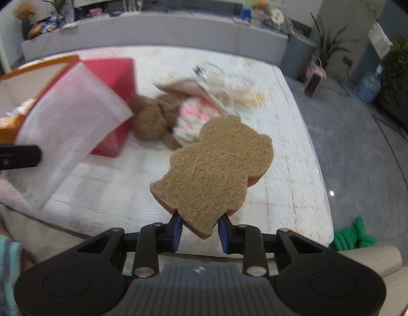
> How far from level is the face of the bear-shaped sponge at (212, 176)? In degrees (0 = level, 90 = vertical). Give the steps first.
Normal (right, down, forward): [0.00, -0.52, -0.85]
Up: [0.13, -0.59, -0.80]
Result: 9°
